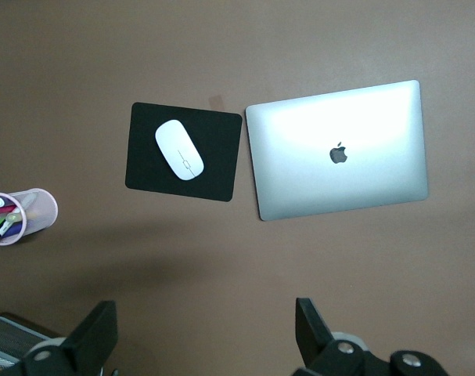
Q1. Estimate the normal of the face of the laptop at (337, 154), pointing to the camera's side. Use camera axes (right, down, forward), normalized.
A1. [-0.03, 0.10, -0.99]

